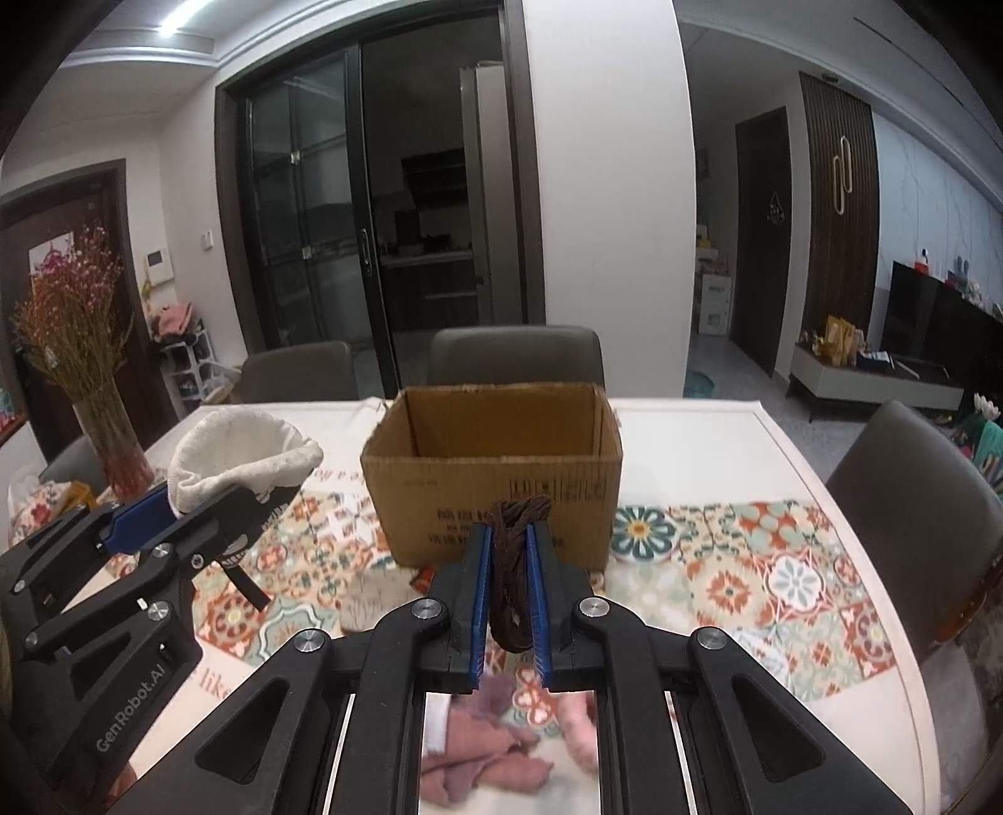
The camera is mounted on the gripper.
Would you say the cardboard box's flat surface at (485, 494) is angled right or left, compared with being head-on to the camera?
left
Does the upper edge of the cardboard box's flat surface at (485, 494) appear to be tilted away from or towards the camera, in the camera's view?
towards the camera
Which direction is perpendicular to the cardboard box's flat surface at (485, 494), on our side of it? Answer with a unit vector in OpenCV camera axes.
(-0.10, 0.47, -0.88)
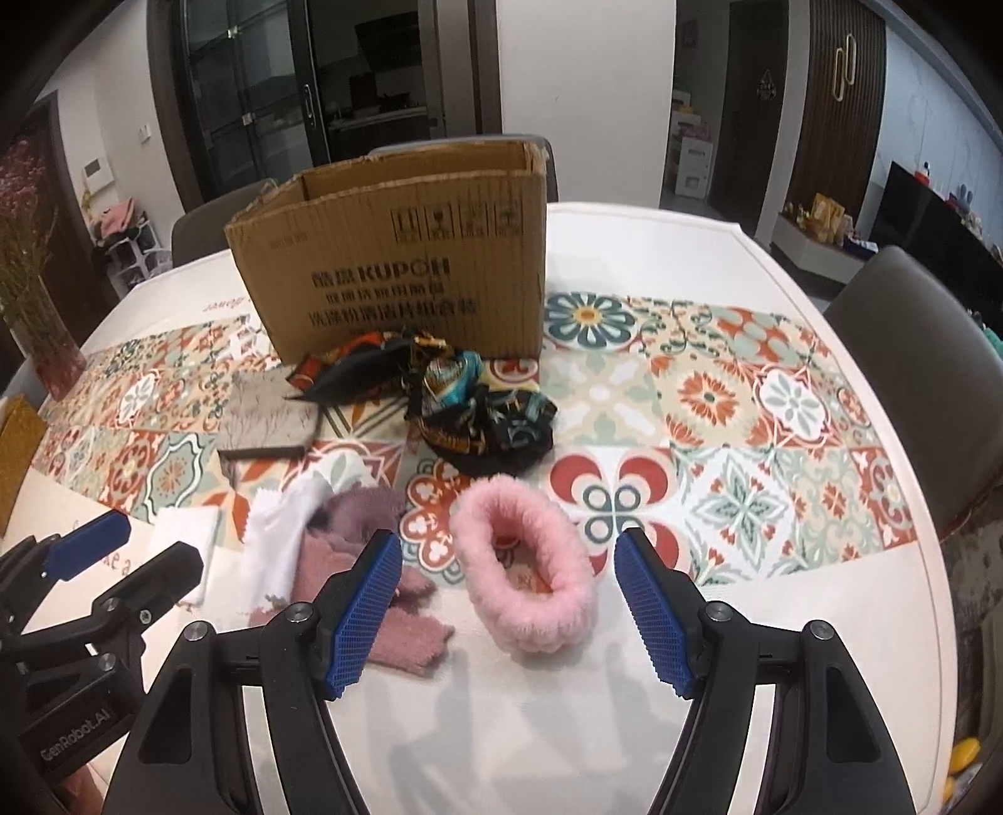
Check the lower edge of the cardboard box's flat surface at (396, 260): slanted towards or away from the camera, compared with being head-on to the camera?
away from the camera
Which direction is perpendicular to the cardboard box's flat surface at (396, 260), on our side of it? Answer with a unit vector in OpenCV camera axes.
(-0.02, 0.75, -0.66)
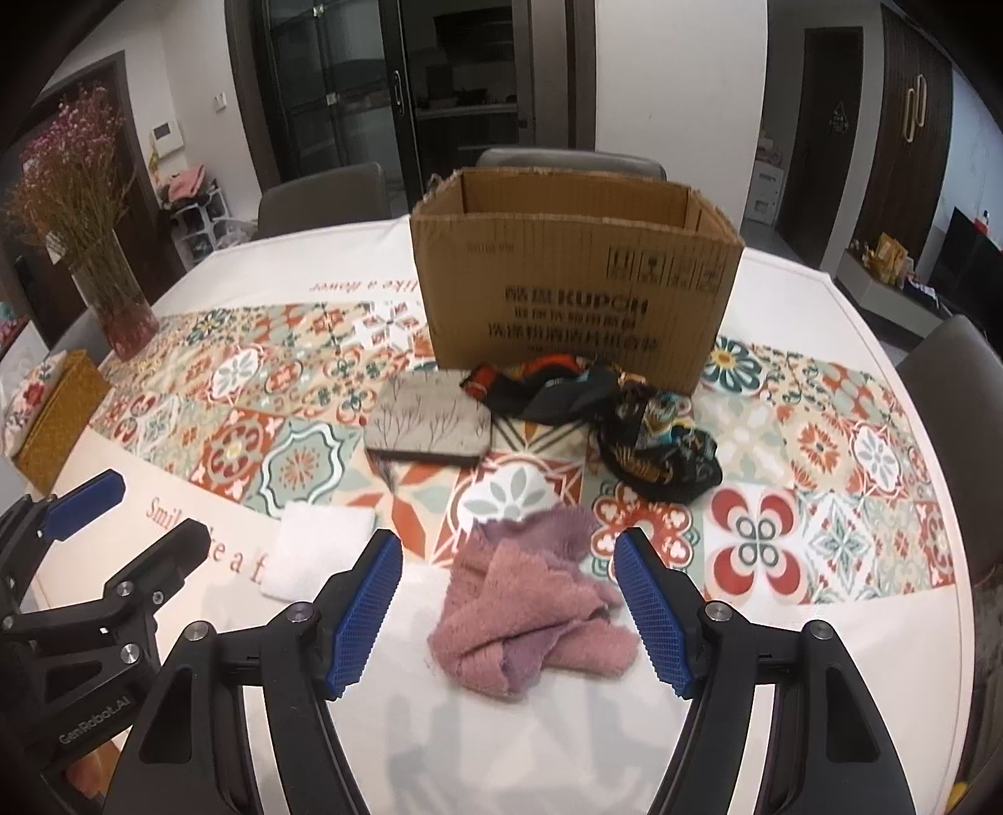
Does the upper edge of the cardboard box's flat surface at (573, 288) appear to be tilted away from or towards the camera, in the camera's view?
towards the camera
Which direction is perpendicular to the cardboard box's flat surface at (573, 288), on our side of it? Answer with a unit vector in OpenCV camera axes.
(-0.18, 0.75, -0.64)
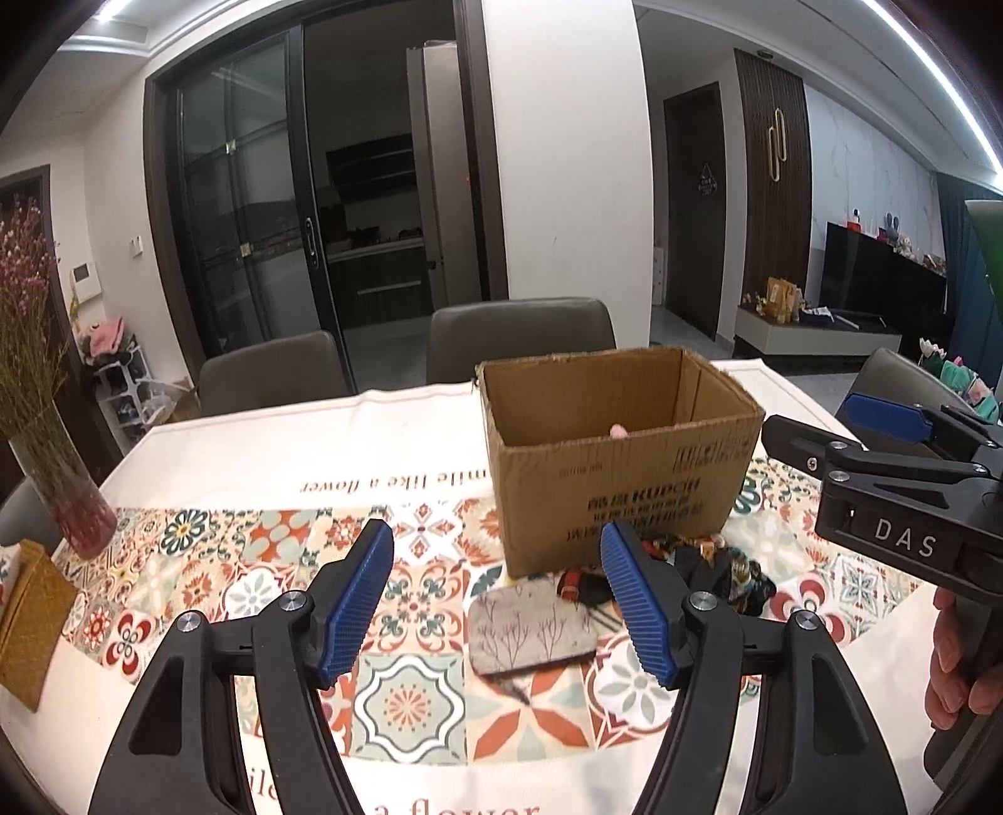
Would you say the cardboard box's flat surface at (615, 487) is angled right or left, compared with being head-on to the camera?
right
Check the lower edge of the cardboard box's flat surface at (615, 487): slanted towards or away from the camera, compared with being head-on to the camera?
away from the camera
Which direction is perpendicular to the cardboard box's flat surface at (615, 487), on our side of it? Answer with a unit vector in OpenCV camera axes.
(0.12, 0.51, -0.85)
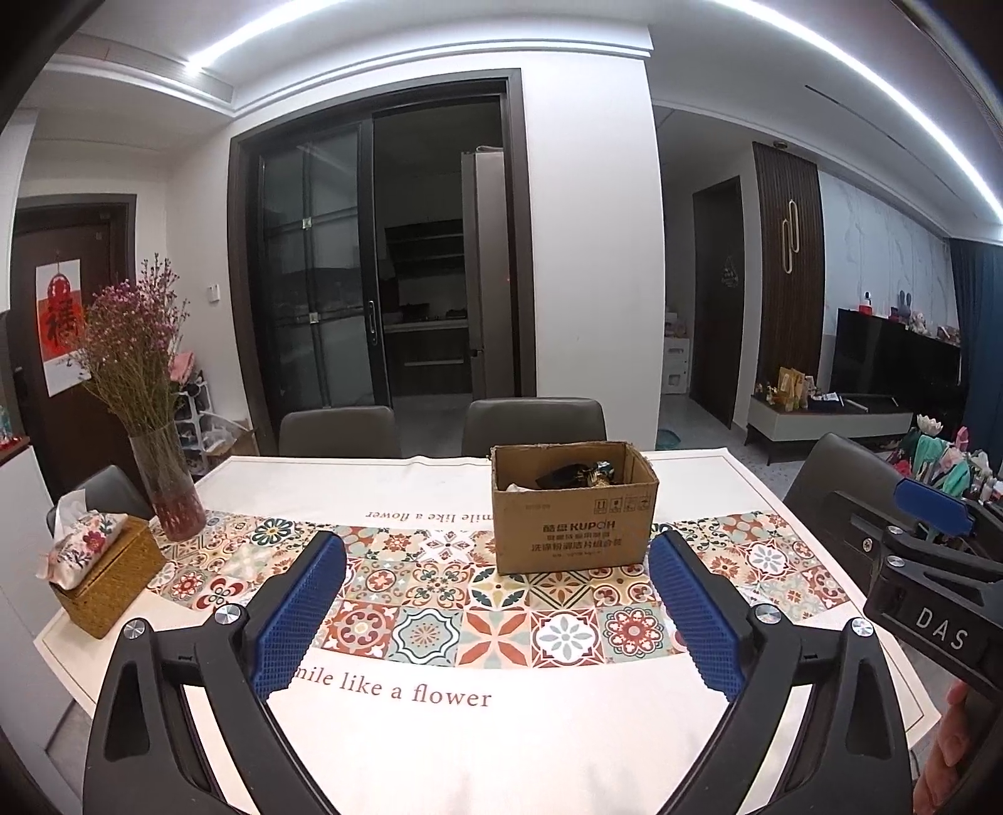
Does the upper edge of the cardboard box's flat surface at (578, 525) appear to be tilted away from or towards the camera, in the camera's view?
towards the camera
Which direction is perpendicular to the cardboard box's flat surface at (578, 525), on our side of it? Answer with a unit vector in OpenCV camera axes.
(0.00, 0.33, -0.94)
